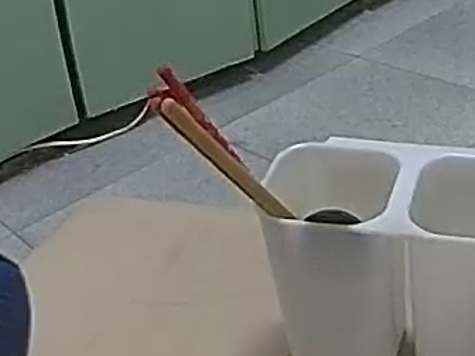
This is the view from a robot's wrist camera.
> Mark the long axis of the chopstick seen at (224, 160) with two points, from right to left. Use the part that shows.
(290, 223) and (159, 97)
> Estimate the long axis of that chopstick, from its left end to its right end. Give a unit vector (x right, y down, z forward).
(0.55, 0.53, 0.65)
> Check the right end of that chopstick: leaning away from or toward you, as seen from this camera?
Away.
